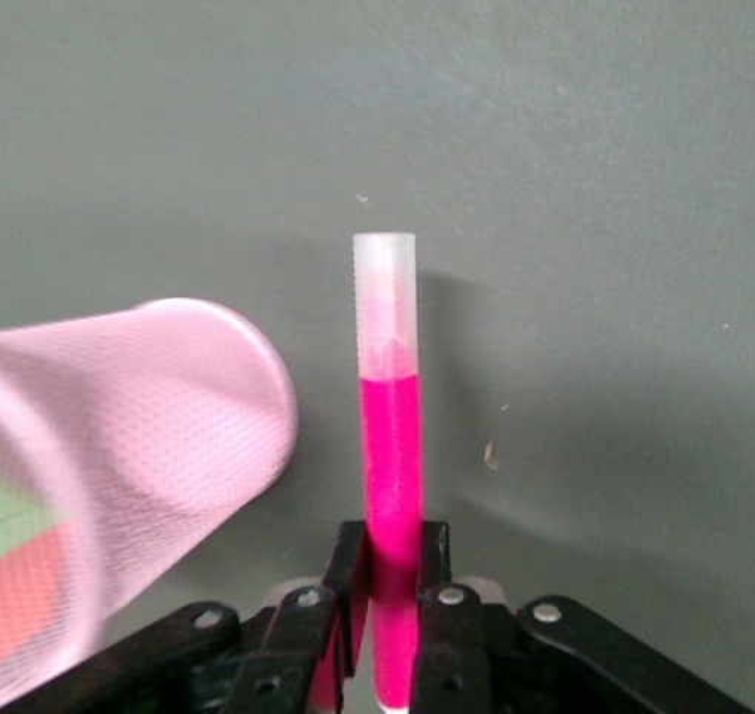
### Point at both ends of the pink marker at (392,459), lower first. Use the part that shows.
(402,713) and (383,234)

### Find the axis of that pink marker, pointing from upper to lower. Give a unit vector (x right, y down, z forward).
[0.04, 0.99, 0.12]

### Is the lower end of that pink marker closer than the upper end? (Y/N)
N

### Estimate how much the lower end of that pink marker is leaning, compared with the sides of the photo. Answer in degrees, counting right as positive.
2

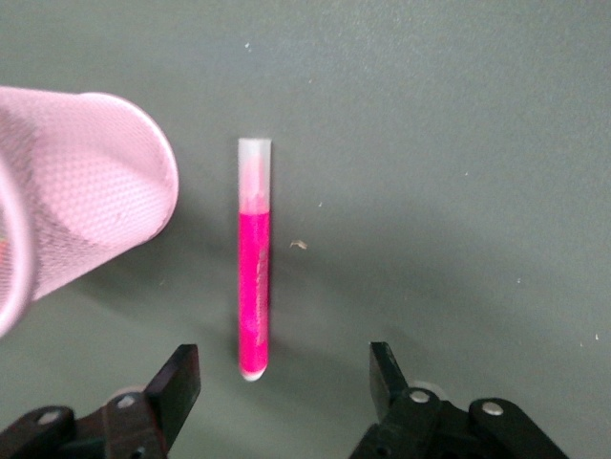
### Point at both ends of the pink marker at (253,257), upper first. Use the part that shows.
(255,138) and (251,380)

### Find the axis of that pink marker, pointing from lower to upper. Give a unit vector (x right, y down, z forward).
[0.05, -0.96, -0.26]

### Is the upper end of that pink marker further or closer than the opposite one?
Closer.

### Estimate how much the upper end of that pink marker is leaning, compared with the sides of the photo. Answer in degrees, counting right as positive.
1

